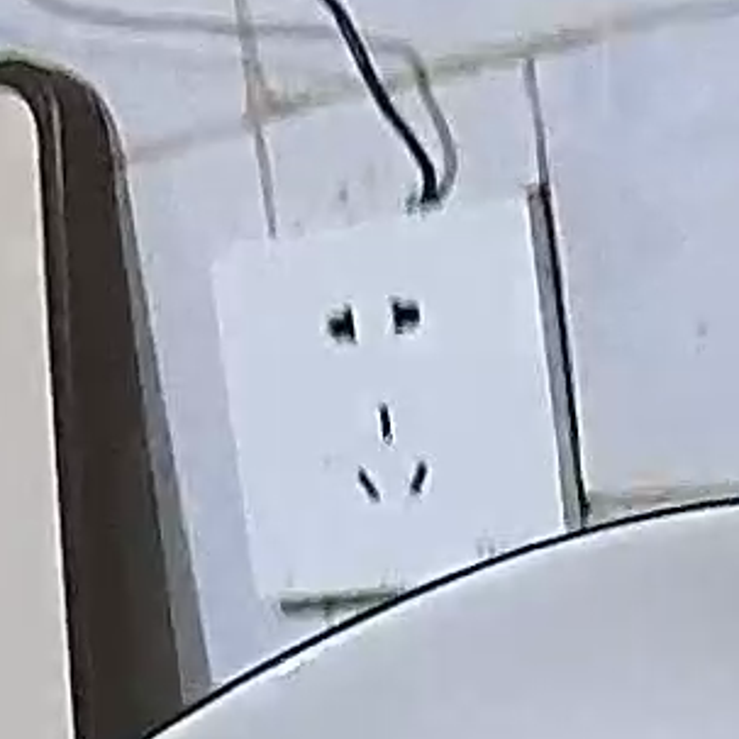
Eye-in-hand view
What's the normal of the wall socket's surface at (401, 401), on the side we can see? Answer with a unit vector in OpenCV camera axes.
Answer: x=-0.53, y=0.00, z=-0.85
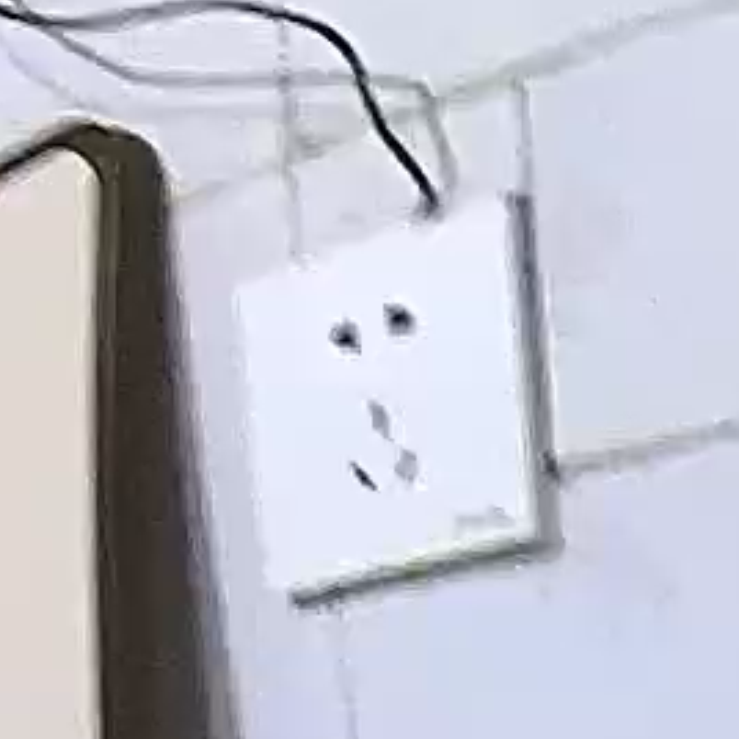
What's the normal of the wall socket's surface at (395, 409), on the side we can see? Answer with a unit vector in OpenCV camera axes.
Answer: x=-0.65, y=-0.07, z=-0.76
